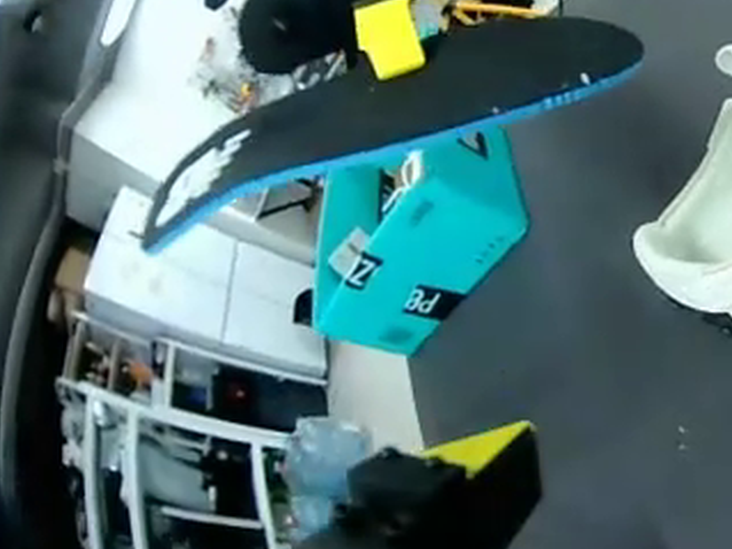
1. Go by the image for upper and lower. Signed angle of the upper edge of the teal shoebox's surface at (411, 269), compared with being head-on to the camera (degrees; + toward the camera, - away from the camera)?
48
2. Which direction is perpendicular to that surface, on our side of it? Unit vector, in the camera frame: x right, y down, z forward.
[0.04, 0.74, -0.67]
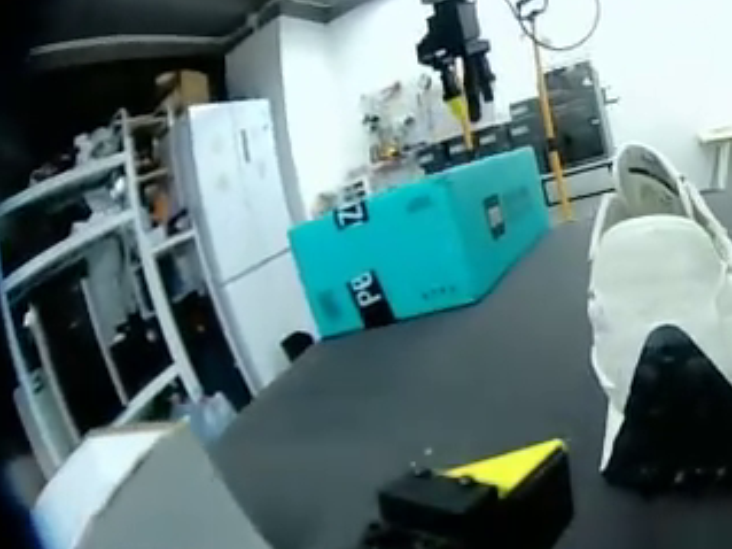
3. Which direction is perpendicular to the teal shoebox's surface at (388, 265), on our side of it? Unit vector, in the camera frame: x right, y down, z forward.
[-0.53, 0.32, -0.79]
